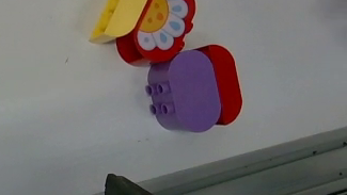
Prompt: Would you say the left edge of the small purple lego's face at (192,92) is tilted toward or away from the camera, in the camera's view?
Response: Toward.

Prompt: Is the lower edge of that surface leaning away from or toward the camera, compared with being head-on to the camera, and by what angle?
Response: 4° toward.

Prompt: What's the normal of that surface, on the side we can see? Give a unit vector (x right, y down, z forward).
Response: x=0.51, y=-0.05, z=-0.86

